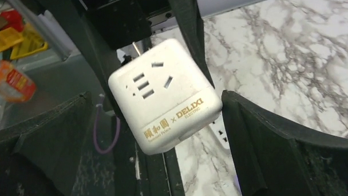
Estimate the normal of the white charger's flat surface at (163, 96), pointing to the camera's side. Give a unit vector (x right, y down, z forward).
[-0.14, -0.21, -0.97]

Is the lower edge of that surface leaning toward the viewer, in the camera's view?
yep

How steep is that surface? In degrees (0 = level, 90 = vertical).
18 deg

